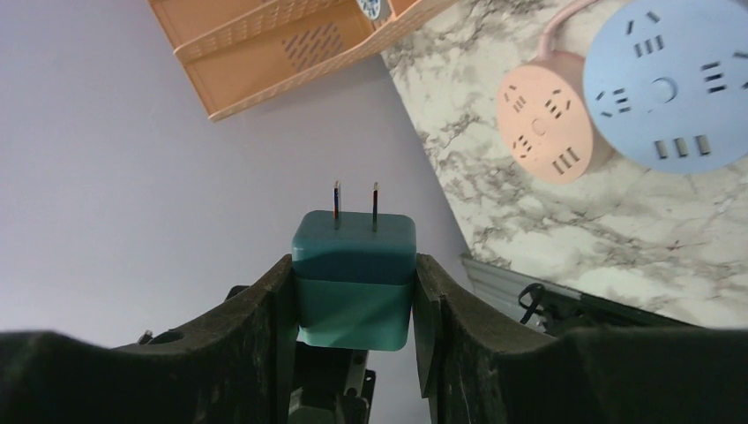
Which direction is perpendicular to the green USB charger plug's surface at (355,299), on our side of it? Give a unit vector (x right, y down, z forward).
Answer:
(-0.05, 0.42, -0.91)
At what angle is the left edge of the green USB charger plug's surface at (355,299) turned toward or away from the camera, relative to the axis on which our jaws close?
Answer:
3° away
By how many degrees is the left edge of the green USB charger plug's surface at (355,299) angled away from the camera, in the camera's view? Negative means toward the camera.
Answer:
7
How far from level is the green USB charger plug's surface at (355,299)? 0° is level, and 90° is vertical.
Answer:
64°
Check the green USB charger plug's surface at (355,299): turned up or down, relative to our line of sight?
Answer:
down
